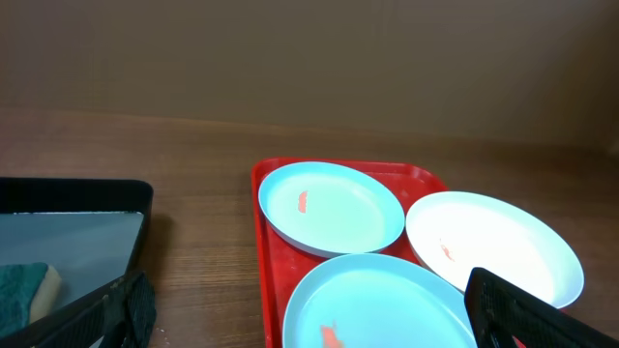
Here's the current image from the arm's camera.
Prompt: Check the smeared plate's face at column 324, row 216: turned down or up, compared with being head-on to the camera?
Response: Up.

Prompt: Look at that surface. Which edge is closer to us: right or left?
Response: Left.

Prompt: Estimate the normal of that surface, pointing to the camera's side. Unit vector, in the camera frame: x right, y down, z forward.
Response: x=0.17, y=-0.83, z=-0.54

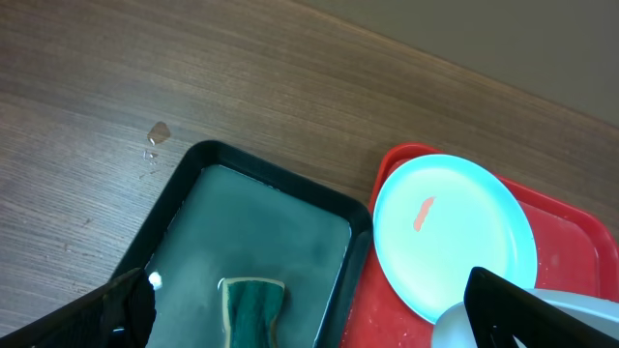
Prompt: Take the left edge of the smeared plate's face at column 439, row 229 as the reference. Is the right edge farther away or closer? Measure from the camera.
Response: Farther away.

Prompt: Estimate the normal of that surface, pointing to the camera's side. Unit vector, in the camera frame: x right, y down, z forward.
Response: x=0.18, y=-0.34, z=-0.92

